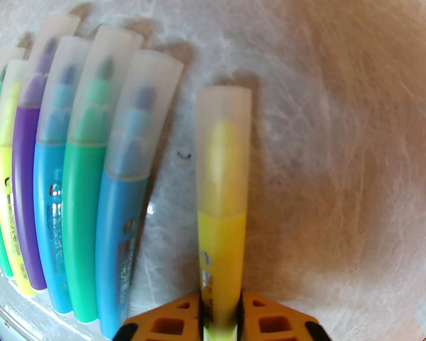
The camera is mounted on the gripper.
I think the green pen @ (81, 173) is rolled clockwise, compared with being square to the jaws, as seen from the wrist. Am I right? yes
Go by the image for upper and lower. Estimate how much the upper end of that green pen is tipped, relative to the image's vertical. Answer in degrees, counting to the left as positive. -6
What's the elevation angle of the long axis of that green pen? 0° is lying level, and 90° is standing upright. 4°
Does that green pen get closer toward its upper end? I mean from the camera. yes
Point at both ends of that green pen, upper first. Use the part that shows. (120, 28) and (87, 322)
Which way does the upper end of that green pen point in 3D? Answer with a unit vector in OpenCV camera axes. x=0.28, y=-0.94, z=-0.19
